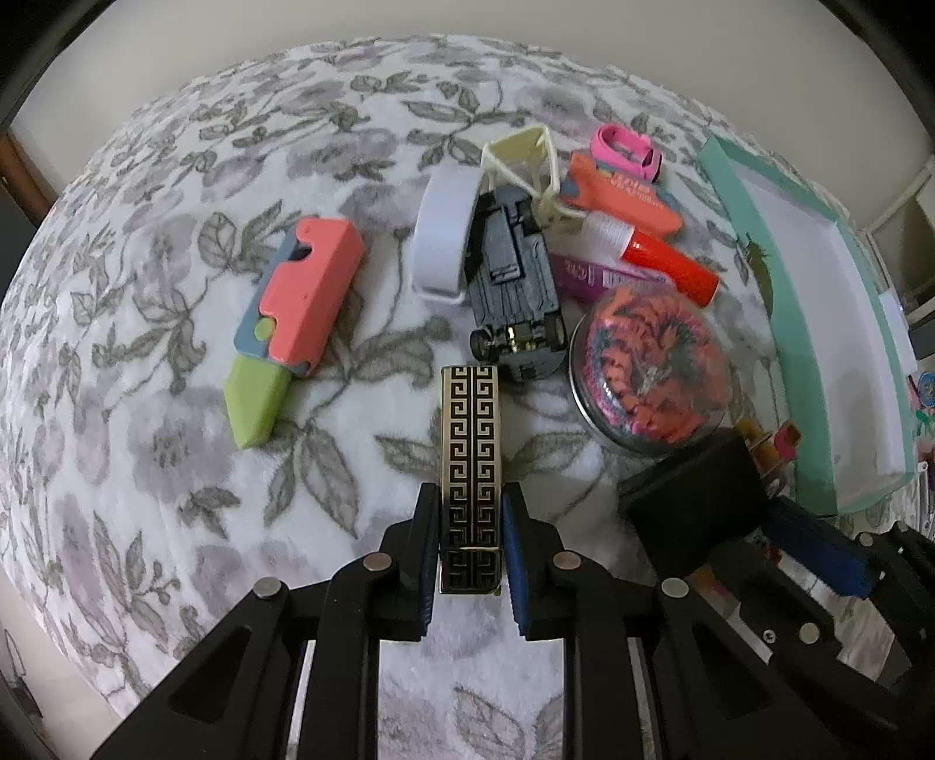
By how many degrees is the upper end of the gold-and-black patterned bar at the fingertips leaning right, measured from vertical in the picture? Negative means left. -1
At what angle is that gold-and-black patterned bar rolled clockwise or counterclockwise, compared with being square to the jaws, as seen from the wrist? counterclockwise by 1°
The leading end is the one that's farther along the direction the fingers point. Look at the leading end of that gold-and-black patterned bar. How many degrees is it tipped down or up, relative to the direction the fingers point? up by 58°
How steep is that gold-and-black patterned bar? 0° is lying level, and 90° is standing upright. 2°
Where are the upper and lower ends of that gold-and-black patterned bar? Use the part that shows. (471,365) and (473,593)
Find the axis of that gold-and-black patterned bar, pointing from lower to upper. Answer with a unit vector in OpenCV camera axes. [-0.01, -0.94, 0.35]
